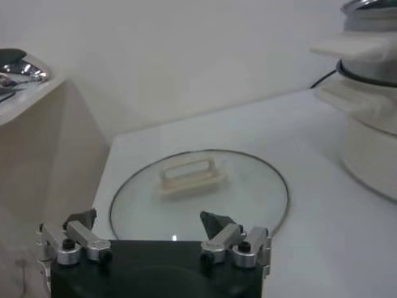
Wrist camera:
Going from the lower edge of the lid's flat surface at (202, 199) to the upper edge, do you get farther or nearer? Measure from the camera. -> Farther
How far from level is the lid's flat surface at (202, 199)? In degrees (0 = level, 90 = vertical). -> 0 degrees
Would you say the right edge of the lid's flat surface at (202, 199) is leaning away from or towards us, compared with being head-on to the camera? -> Towards us
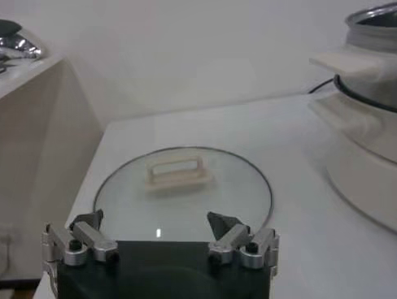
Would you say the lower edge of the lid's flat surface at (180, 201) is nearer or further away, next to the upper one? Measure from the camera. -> Nearer
